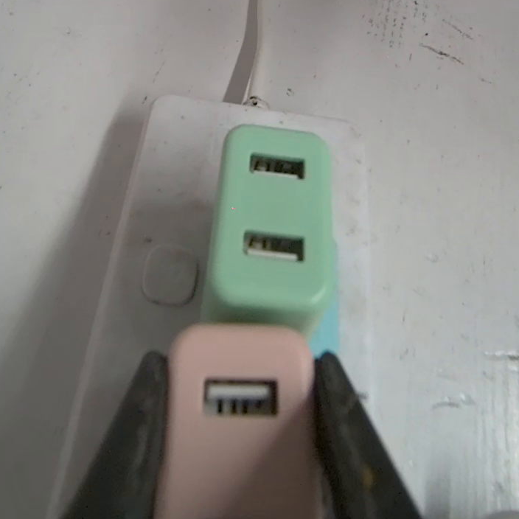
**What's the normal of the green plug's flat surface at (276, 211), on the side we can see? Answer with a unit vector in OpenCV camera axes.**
[0.17, -0.36, -0.92]

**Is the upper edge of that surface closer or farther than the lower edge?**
farther

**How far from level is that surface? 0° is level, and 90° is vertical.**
3 degrees

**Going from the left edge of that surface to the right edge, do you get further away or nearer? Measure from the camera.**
further away

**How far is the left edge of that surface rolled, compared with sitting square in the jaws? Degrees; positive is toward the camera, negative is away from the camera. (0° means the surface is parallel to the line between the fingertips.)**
7

